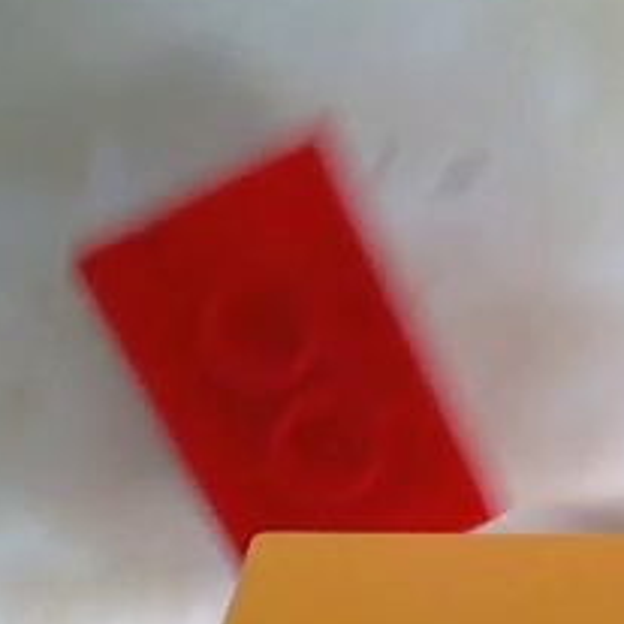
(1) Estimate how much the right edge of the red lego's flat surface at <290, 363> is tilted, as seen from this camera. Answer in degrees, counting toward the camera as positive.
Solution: 4
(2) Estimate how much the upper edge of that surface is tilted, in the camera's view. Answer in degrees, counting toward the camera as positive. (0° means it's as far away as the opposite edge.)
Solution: 3
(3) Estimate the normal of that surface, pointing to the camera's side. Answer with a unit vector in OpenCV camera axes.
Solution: x=-0.06, y=0.02, z=-1.00
